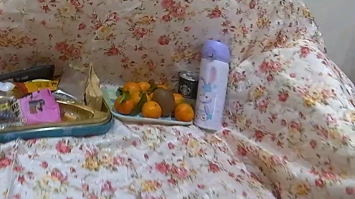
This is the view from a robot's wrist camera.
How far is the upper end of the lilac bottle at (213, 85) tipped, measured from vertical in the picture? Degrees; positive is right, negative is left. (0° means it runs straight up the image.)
7
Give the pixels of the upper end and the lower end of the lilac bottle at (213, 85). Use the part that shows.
(217, 41) and (206, 129)
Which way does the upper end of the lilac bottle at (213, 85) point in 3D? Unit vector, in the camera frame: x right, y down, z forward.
(0.15, -0.99, -0.07)
